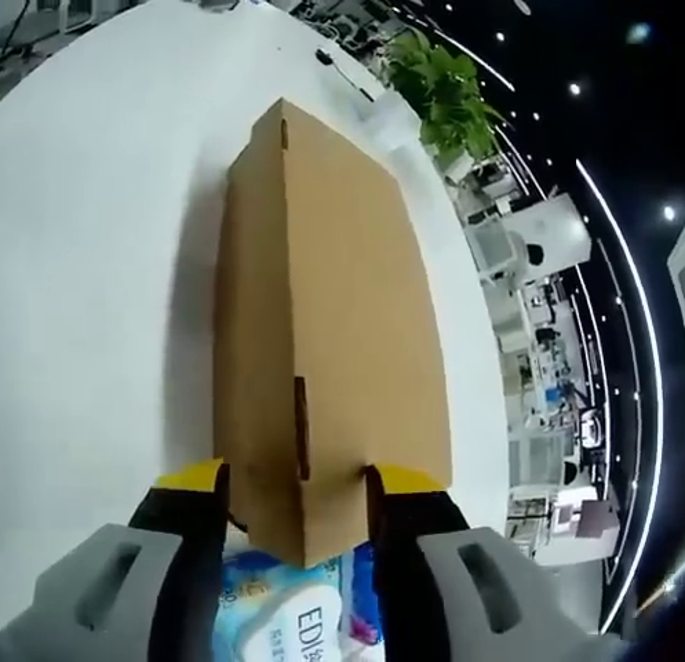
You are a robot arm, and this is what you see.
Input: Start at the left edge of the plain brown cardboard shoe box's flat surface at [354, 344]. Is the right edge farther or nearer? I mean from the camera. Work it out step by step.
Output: Normal (right, down, forward): (0.72, -0.27, -0.64)
Result: farther
